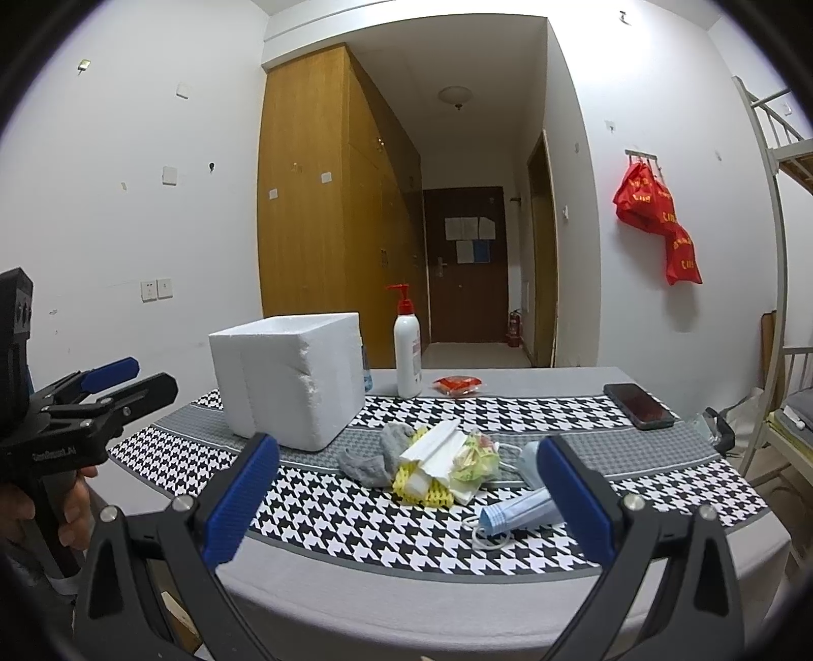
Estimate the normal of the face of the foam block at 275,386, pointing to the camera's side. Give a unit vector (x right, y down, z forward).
[-0.23, 0.18, -0.96]

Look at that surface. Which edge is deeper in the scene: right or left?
the left edge

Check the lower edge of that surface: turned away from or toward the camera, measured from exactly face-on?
away from the camera

